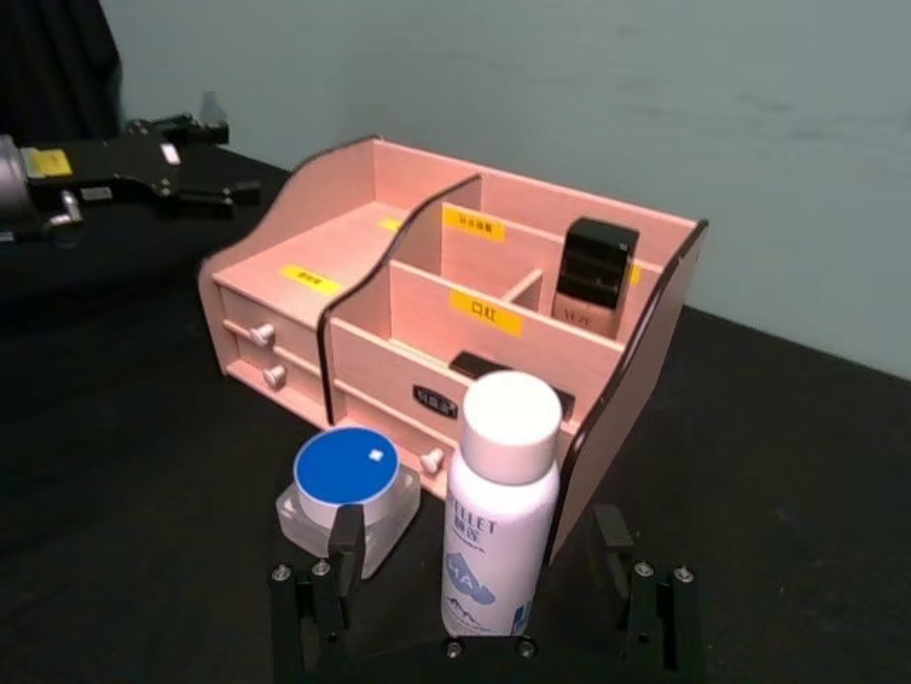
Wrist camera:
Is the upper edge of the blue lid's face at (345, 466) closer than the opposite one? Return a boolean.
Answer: False
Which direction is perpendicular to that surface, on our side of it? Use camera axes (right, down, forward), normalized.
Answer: [0.02, -0.81, -0.59]
